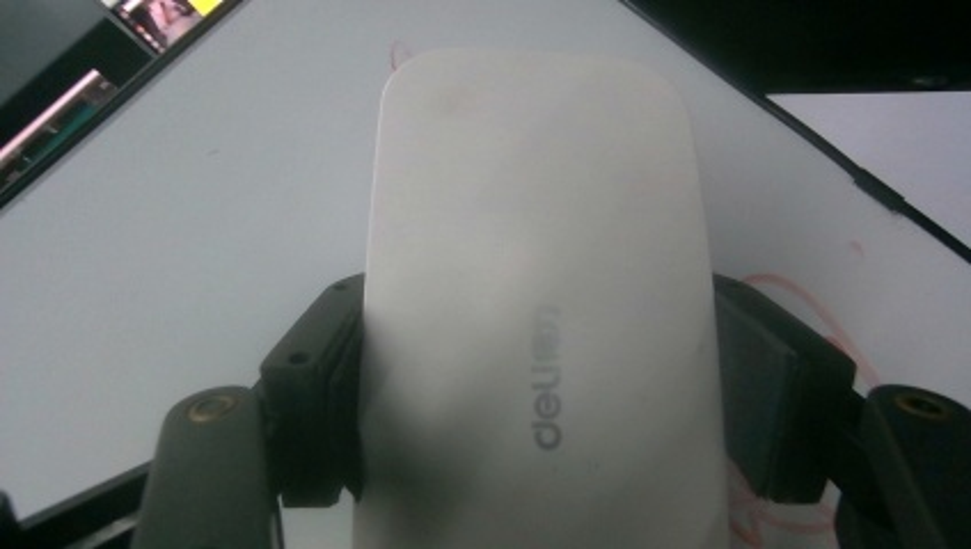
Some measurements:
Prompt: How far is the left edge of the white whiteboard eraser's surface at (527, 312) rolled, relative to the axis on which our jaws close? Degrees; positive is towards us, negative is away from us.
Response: 2

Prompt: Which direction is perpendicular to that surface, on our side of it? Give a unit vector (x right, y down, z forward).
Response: (0.03, -0.19, -0.98)

